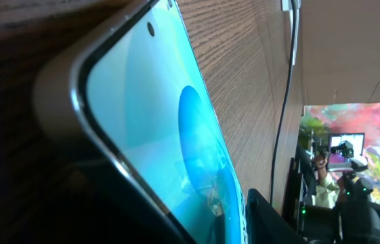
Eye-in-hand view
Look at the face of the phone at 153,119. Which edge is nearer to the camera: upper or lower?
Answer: lower
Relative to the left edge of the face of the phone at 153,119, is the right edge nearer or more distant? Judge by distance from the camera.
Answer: more distant
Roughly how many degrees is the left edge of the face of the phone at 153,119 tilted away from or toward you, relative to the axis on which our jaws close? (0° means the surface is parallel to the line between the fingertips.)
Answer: 66 degrees toward
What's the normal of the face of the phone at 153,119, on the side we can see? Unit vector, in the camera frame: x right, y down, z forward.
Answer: x=0.87, y=-0.13, z=-0.49
